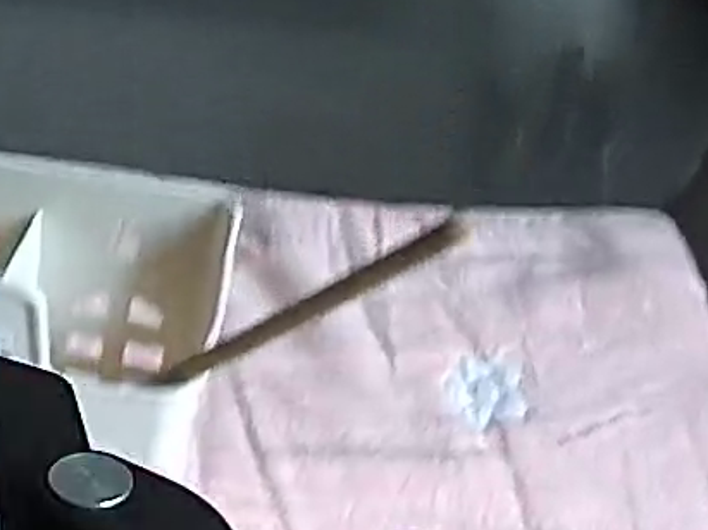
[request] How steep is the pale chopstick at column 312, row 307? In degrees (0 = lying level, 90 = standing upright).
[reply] 53 deg
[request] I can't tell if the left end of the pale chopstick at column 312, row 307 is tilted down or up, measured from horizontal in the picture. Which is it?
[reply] down
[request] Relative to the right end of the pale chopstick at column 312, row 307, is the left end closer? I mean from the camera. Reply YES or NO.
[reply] NO
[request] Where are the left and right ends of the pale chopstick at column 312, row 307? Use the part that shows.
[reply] column 156, row 384 and column 464, row 223
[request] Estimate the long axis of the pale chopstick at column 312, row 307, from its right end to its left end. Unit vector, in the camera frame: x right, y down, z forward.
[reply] [-0.63, 0.34, 0.70]
